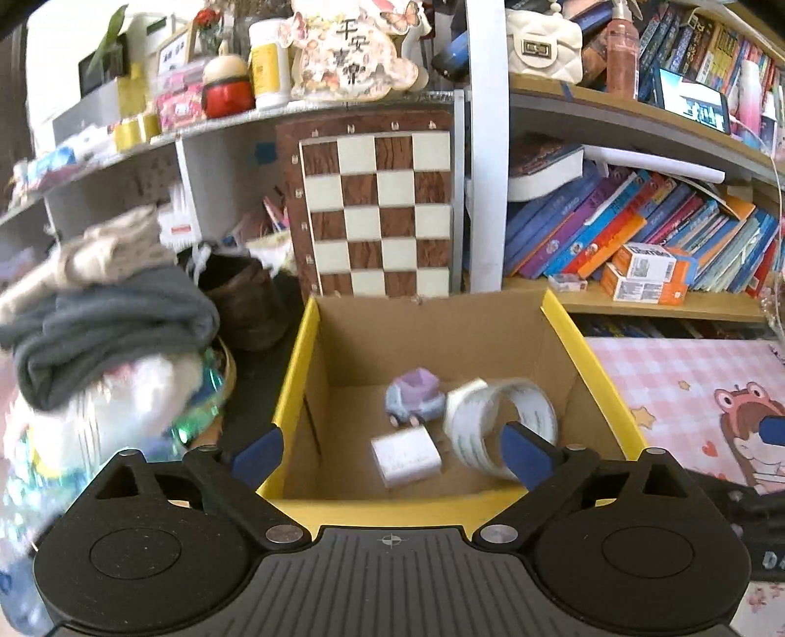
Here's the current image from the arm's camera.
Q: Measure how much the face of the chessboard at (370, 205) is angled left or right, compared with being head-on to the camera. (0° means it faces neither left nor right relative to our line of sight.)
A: 6 degrees left
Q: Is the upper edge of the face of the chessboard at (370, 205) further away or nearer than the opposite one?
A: nearer
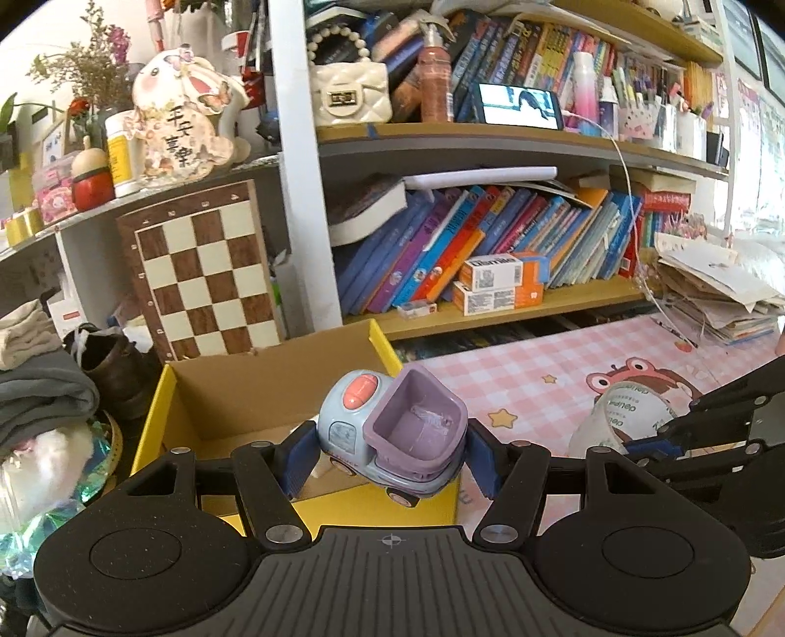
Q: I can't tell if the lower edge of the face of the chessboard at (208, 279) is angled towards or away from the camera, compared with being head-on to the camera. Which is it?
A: away
